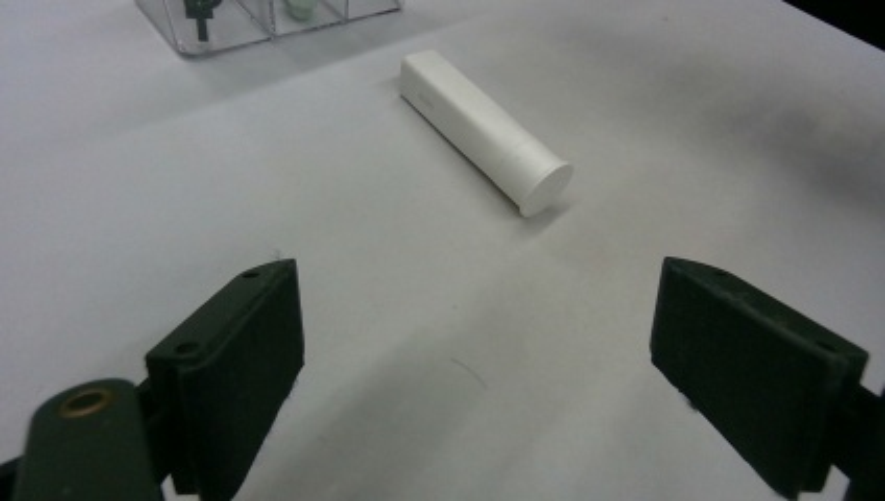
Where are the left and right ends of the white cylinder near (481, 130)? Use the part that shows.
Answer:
(404, 58) and (553, 199)
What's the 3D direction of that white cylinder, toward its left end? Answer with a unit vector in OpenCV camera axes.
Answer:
x=-0.58, y=-0.70, z=0.42
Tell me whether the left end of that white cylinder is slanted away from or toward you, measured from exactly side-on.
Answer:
away
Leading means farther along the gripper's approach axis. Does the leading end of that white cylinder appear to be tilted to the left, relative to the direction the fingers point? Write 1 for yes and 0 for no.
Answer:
1
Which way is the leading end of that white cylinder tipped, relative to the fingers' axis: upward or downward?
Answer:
up
